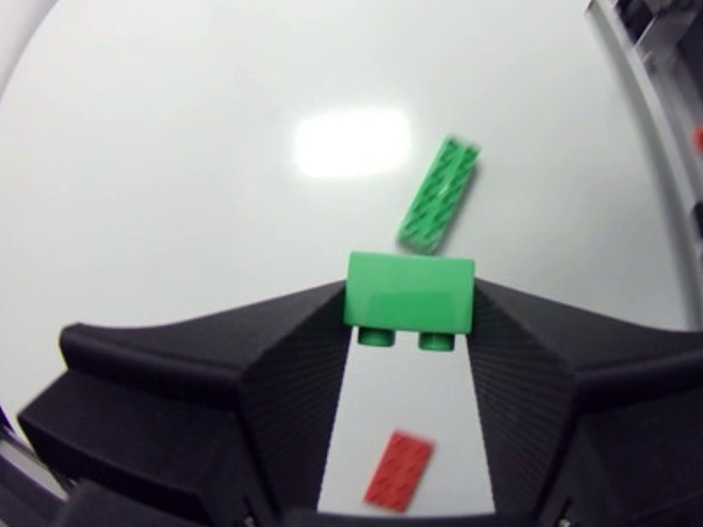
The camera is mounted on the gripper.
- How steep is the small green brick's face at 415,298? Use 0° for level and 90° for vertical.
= 9 degrees.
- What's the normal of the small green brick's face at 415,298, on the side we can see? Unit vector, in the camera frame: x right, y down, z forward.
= x=-0.19, y=-0.09, z=-0.98
